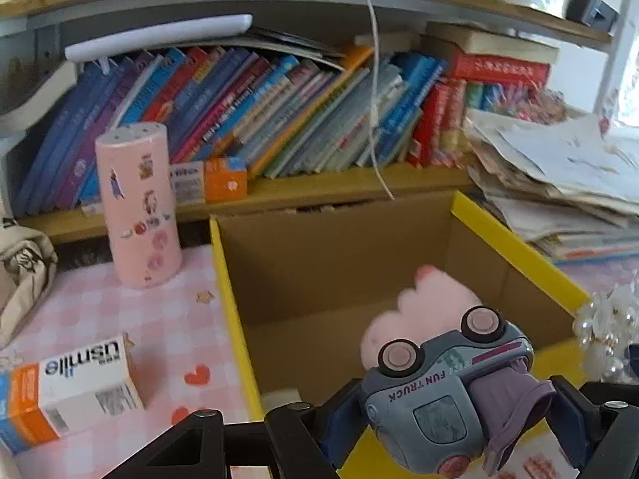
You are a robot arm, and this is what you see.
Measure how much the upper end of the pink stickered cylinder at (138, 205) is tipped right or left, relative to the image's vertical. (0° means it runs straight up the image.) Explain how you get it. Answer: Ends: upper (132, 124); lower (152, 285)
Result: 7° left
